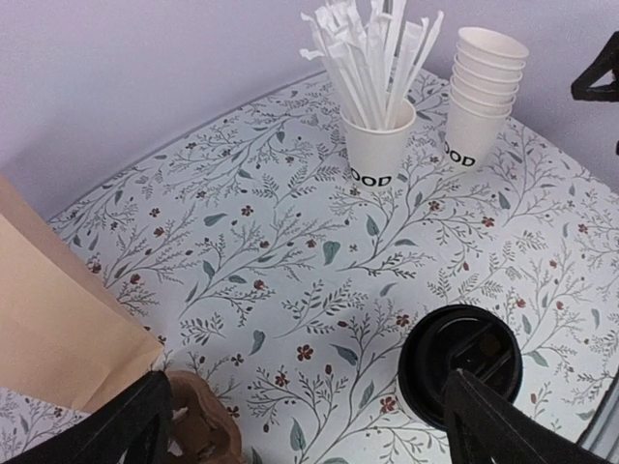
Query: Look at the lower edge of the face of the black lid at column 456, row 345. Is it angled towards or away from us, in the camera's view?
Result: towards
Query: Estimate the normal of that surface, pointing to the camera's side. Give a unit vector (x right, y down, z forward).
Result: (-0.10, -0.59, -0.80)
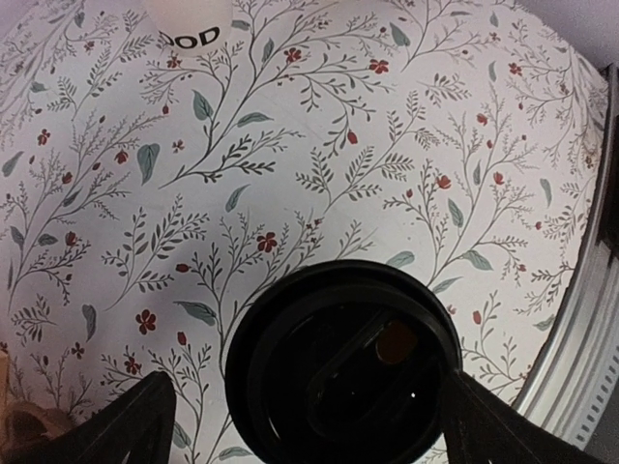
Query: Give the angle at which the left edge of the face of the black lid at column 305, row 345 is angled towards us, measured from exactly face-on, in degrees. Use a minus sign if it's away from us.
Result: 2
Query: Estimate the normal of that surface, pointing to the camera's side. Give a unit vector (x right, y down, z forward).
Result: (0.05, -0.14, -0.99)
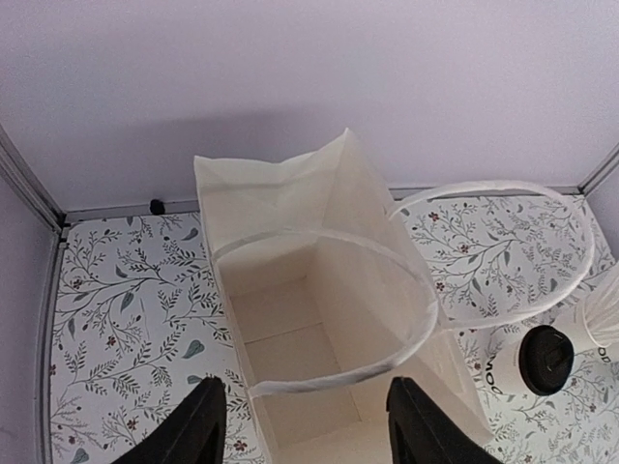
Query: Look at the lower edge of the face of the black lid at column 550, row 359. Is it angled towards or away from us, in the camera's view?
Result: towards
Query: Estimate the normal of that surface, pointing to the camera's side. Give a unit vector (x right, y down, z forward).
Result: (0.07, -0.47, -0.88)
